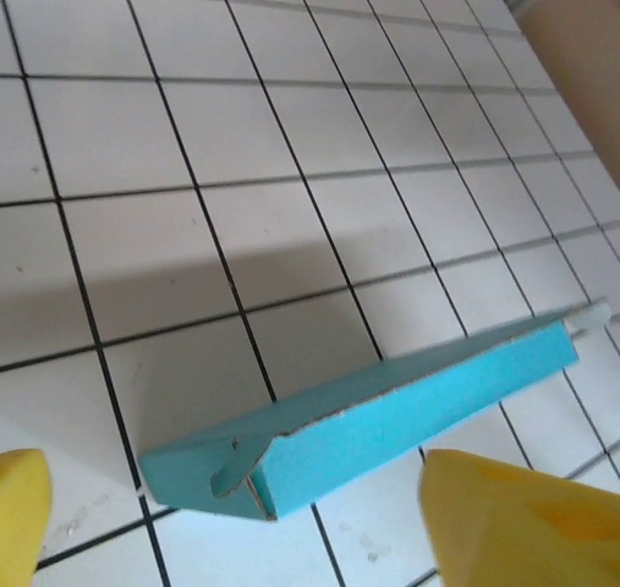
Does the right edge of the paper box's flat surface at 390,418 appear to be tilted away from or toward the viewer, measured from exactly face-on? Away.
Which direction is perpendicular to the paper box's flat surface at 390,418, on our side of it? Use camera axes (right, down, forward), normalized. x=0.56, y=-0.25, z=-0.79
